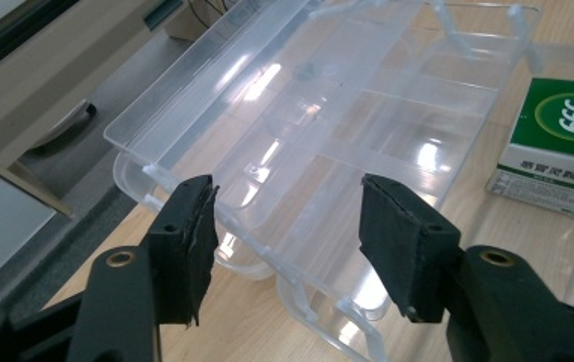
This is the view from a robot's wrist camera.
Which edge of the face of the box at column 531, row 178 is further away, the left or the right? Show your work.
Normal (right, down, forward): (-0.54, 0.76, -0.37)
Result: The left edge

